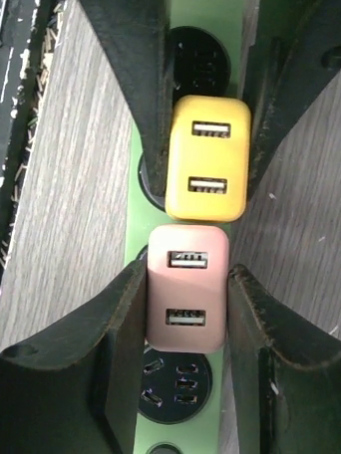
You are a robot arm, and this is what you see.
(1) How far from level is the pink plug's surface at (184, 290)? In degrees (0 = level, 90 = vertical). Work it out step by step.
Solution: Normal (right, down, forward): x=-0.04, y=-0.06, z=-1.00
Up: x=-0.12, y=0.09, z=-0.99
Result: 10°
